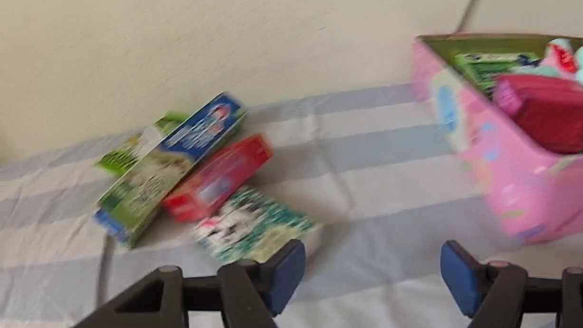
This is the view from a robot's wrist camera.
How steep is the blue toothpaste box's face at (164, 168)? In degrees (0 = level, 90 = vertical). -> 38°.
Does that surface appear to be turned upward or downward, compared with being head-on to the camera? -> Up.
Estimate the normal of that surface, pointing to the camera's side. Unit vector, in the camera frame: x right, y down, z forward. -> (0.44, -0.59, -0.68)
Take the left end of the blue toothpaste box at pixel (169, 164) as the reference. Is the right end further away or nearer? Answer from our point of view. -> Further away.
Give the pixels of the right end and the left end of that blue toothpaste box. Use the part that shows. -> (237, 100) and (106, 231)
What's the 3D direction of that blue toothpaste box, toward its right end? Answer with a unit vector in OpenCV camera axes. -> (0.38, -0.56, 0.74)
